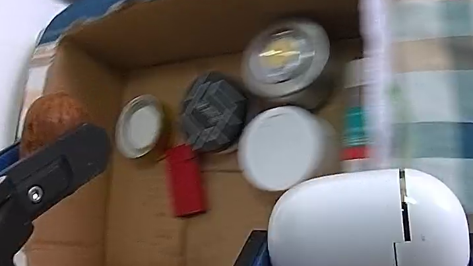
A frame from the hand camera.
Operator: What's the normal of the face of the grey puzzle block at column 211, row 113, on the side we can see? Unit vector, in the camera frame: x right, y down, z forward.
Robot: x=-0.55, y=-0.13, z=-0.83
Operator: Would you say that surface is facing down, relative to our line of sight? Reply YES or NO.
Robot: NO
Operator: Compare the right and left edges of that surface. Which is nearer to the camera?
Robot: The right edge.
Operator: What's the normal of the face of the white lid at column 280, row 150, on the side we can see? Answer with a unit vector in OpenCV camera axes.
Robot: x=-0.53, y=-0.21, z=-0.82
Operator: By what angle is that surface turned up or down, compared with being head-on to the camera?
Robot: Up by 11 degrees.
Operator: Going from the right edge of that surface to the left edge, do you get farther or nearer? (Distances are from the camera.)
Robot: Farther.
